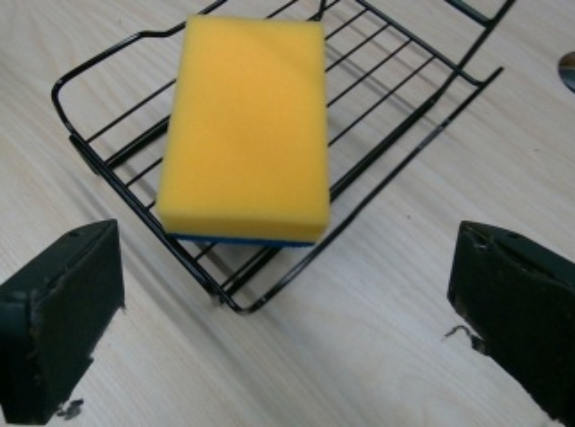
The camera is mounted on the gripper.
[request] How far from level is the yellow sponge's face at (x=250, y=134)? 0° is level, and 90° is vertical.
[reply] 2°.
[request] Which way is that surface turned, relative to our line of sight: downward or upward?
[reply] Up.
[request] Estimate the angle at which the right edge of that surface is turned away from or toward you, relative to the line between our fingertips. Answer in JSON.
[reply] {"direction": "away", "degrees": 2}
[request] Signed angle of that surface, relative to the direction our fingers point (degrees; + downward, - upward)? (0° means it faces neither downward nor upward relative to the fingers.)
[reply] -40
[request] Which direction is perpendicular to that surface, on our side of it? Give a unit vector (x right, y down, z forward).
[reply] [0.12, -0.38, -0.92]
